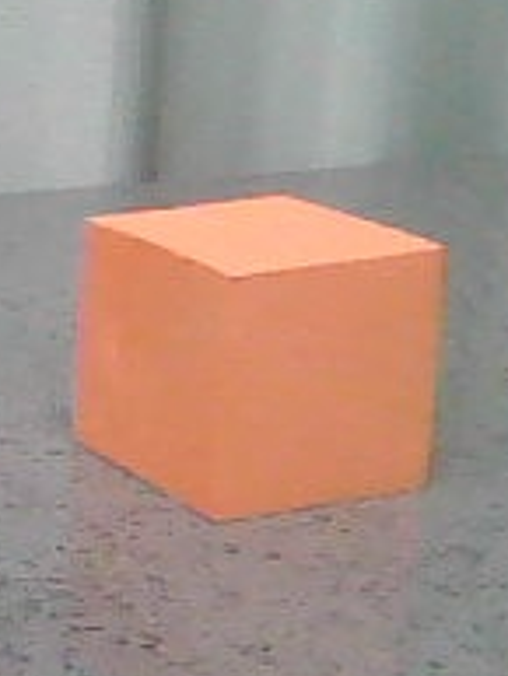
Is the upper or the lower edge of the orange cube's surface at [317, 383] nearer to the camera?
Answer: Upper.
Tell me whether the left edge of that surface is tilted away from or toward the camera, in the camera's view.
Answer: Toward.
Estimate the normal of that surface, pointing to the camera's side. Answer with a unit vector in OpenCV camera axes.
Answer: [0.61, 0.27, -0.74]
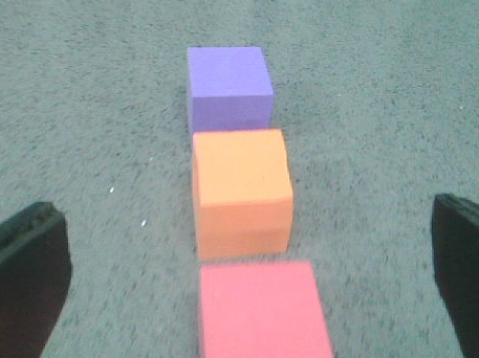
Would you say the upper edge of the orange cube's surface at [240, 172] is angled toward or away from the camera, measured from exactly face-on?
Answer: Away.
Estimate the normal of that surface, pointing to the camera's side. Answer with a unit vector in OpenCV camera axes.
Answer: [0.06, -0.63, -0.77]
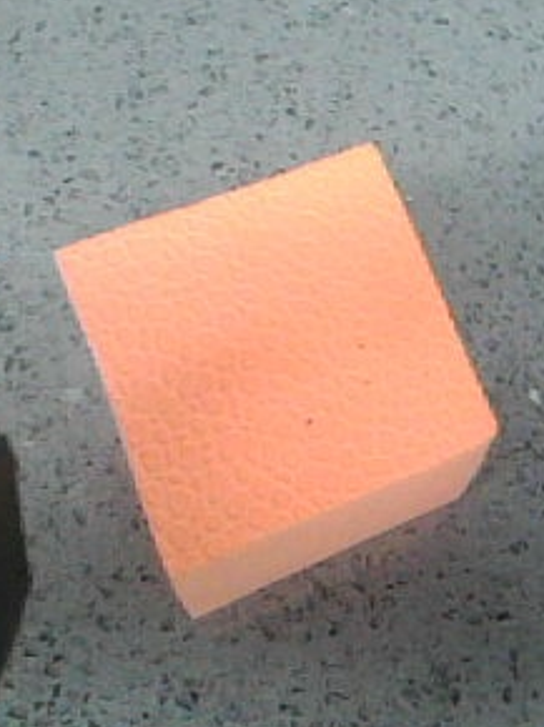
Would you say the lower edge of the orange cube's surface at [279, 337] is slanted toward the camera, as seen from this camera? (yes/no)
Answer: Yes.
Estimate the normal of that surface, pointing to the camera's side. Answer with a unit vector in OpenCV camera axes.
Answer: [0.00, -0.27, -0.96]
